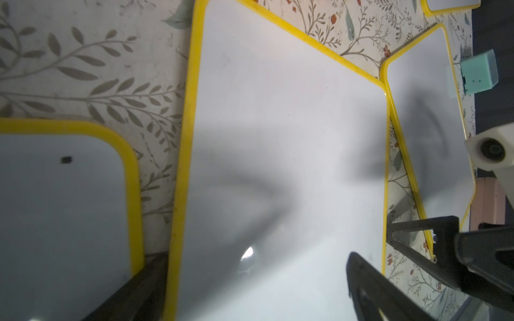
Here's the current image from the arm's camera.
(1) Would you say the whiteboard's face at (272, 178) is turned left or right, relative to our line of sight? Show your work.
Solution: Normal (right, down, forward): (0.47, 0.00, -0.88)
Result: Right
